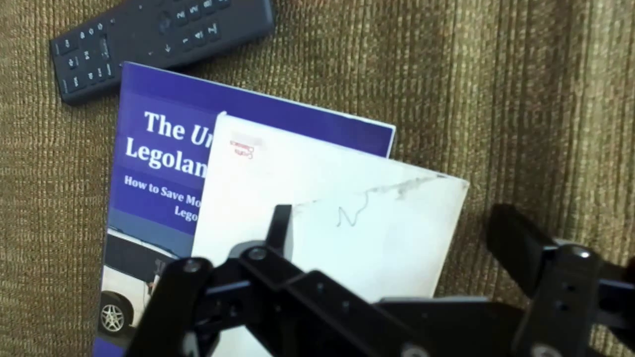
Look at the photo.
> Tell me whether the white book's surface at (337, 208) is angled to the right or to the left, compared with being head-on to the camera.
left
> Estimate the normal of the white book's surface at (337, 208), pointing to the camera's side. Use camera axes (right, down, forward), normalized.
x=-0.32, y=0.04, z=-0.95
